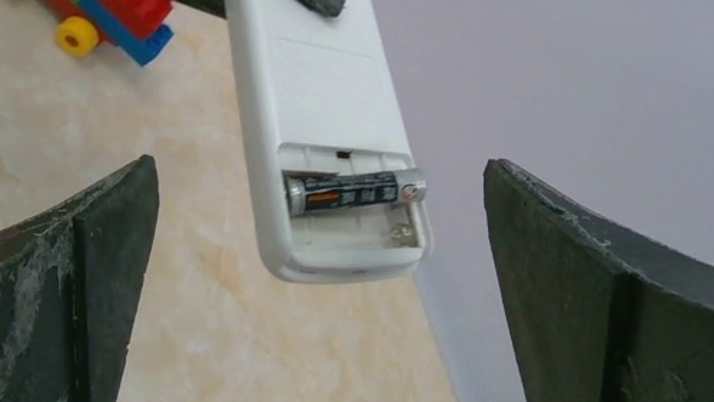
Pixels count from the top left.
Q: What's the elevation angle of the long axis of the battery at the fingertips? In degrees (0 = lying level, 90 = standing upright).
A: 21 degrees
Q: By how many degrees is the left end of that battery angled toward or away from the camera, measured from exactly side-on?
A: toward by 32 degrees
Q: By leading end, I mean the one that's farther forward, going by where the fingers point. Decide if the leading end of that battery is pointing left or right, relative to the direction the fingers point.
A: right
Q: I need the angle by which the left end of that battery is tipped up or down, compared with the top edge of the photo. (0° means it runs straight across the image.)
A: down by 5 degrees
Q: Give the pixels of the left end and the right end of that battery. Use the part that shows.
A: 286,198 and 426,184
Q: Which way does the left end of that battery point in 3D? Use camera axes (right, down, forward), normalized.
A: (-0.84, 0.09, -0.53)
